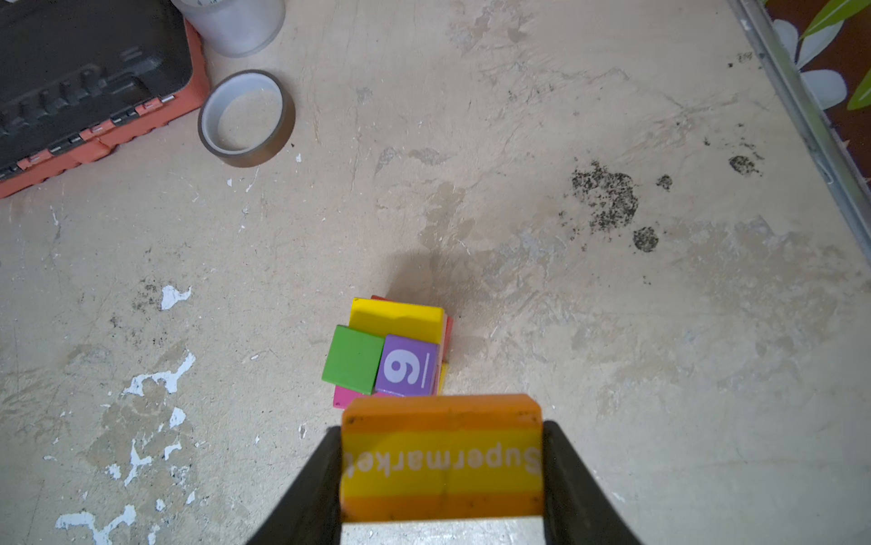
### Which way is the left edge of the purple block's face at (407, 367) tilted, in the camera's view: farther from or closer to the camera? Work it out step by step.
Normal (right, down, forward): [-0.12, -0.21, -0.97]
Result: farther

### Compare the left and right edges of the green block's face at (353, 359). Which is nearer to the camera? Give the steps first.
Normal (right, down, forward): [-0.12, -0.23, -0.97]
Result: right

